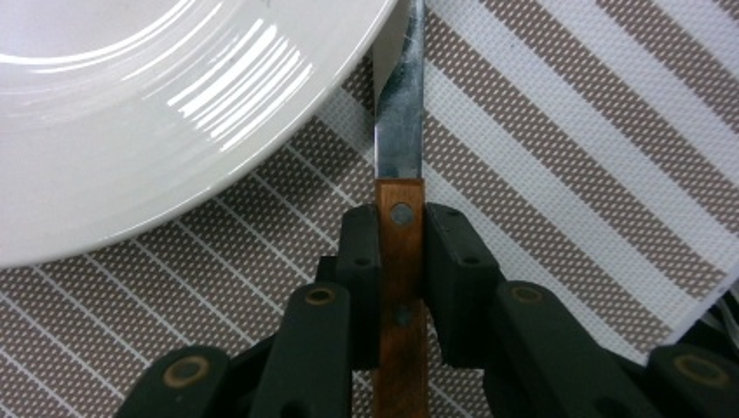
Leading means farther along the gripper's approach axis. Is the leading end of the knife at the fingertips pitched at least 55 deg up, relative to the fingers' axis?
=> yes
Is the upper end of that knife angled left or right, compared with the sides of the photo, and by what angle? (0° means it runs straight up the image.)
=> left by 1 deg
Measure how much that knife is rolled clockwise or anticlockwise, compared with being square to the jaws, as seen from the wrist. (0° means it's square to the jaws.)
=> anticlockwise by 1 deg
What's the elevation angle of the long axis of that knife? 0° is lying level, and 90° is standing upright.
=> 4 deg
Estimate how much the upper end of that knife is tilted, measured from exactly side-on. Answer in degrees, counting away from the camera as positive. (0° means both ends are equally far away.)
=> 2
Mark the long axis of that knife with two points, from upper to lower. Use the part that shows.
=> (395, 1) and (405, 417)
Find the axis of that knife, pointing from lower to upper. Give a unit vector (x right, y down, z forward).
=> (-0.02, -1.00, 0.02)
